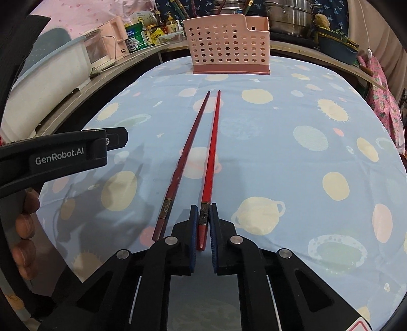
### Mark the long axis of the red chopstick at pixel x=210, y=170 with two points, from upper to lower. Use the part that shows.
x=219, y=90 and x=199, y=250

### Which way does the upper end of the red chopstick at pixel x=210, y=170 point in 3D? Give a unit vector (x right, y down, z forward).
(0.12, -0.79, 0.60)

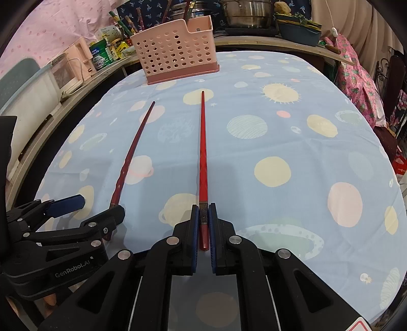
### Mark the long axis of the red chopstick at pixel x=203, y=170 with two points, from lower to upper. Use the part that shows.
x=203, y=250 and x=203, y=91

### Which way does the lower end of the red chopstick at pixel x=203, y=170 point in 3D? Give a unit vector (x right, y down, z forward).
(0.00, 0.79, -0.61)

